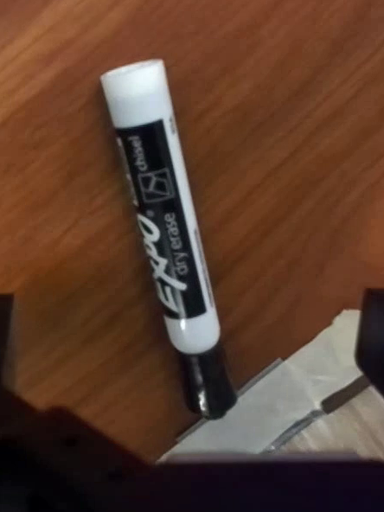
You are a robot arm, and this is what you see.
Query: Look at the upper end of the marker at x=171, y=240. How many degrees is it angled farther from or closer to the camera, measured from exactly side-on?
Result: 26° closer to the camera.
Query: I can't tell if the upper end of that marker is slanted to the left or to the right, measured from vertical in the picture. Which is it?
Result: To the left.
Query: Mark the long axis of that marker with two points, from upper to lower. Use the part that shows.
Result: x=130, y=64 and x=213, y=419
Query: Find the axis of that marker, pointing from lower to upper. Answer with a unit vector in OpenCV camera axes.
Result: (-0.19, -0.88, -0.44)
